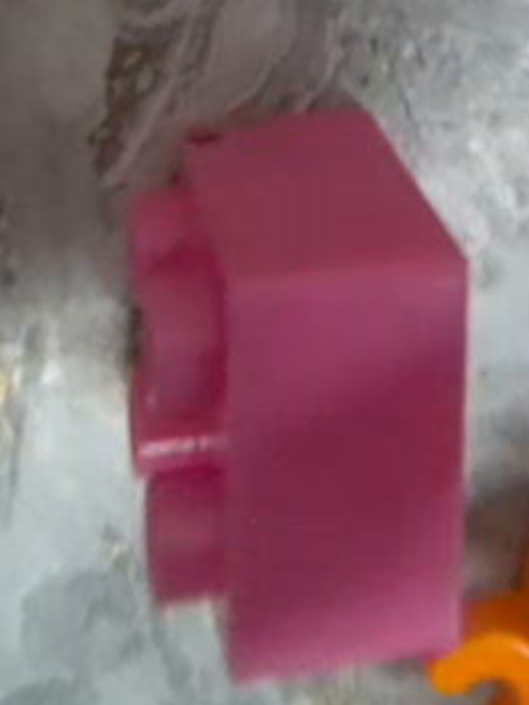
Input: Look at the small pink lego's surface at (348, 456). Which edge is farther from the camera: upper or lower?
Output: Lower.
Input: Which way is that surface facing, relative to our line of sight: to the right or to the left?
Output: Right.
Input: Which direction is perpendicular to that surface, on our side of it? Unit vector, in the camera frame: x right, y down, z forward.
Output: x=0.19, y=0.47, z=-0.86
